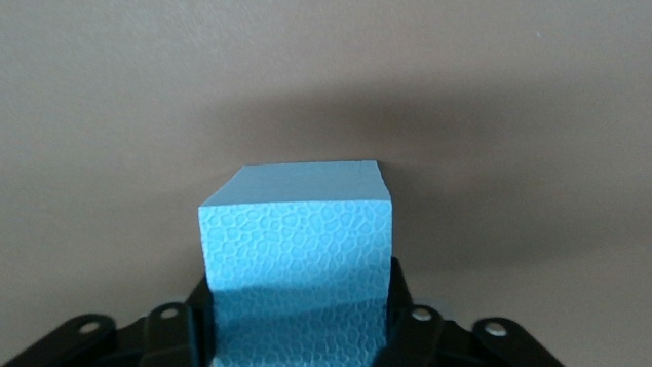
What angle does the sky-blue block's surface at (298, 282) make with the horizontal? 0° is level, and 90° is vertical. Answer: 3 degrees
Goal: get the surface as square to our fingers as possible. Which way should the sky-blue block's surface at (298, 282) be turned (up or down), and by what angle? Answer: turn it 4 degrees up
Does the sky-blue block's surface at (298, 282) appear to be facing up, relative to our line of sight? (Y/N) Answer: N
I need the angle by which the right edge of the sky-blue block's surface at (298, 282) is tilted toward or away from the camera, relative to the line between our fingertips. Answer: 1 degree away from the camera
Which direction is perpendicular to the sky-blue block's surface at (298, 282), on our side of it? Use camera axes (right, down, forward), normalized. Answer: [0.01, 0.29, -0.96]
